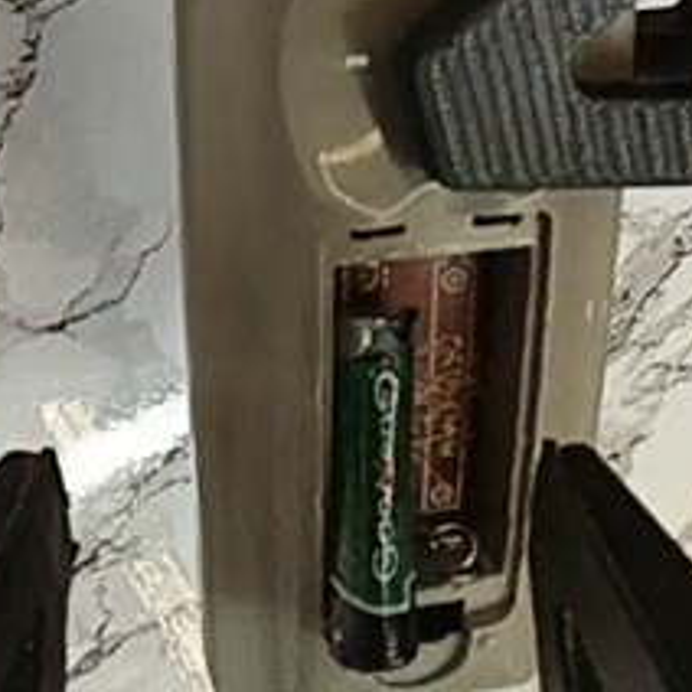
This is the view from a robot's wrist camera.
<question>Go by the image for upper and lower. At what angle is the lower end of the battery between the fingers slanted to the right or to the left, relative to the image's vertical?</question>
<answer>left by 1 degree</answer>
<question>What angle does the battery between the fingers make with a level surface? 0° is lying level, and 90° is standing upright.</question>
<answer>9 degrees</answer>
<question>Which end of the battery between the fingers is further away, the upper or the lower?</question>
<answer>lower</answer>
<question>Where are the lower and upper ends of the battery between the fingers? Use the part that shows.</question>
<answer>(367,670) and (374,315)</answer>
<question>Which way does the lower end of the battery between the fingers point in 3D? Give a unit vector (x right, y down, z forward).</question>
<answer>(0.00, 0.92, 0.40)</answer>
